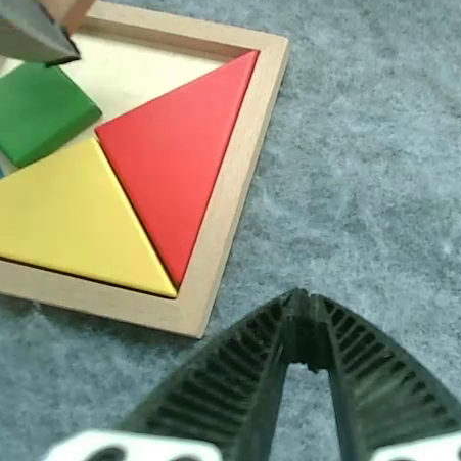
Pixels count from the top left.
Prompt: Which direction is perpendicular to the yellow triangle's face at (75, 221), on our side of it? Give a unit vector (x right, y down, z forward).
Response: x=-0.18, y=-0.31, z=-0.93

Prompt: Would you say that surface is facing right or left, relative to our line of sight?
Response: left

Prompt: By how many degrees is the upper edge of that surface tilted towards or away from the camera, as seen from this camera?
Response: 21 degrees away

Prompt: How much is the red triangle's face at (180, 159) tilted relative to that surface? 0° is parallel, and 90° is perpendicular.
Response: 1 degree

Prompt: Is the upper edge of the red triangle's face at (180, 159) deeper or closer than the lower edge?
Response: deeper

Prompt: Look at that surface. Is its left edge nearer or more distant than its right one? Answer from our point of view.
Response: more distant

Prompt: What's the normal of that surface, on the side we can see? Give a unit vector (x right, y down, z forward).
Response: x=-0.16, y=-0.32, z=-0.93

